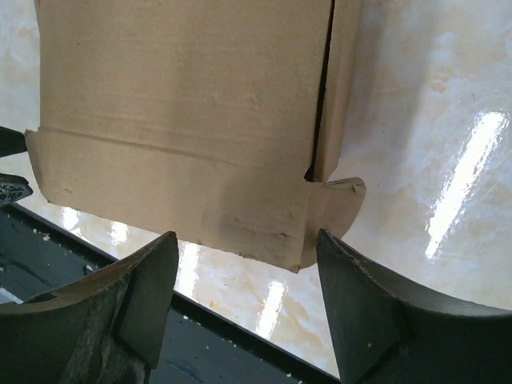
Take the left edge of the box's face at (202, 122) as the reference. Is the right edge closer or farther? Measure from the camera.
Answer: Closer.
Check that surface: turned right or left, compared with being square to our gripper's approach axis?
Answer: Left.
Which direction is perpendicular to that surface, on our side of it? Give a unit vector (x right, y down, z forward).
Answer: x=-0.39, y=0.20, z=-0.90
